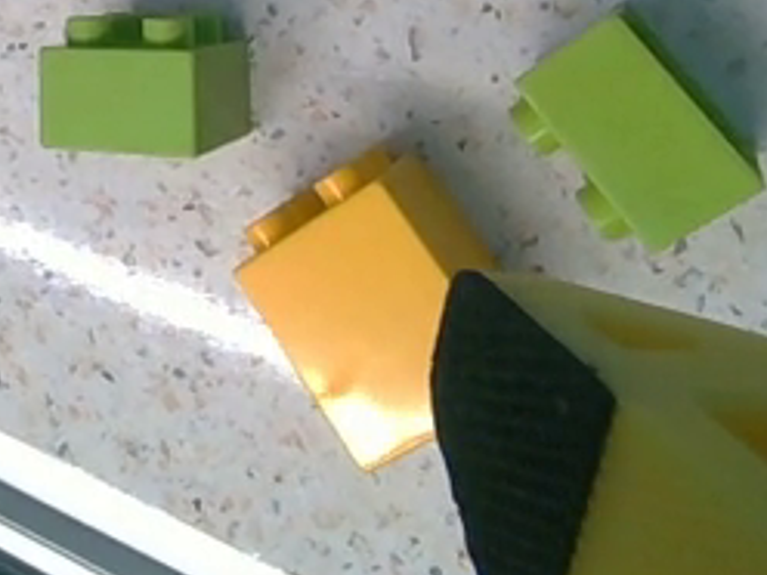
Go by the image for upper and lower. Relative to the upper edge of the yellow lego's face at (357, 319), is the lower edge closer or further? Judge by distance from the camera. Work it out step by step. Normal (right, down, forward): x=-0.22, y=0.25, z=-0.94
Result: further
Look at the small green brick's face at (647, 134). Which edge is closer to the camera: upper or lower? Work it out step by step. Normal (right, down, forward): x=-0.23, y=0.25, z=-0.94
Result: the upper edge
